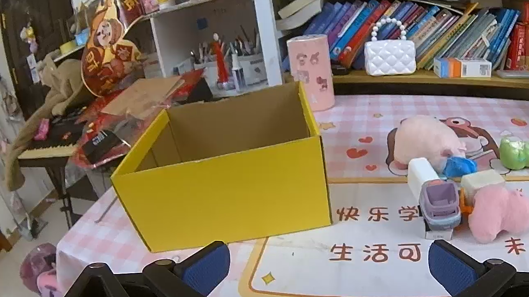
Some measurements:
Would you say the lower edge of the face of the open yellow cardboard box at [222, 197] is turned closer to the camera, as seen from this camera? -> no
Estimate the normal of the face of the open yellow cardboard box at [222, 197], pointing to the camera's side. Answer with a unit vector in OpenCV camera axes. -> x=0.00, y=0.47, z=-0.88
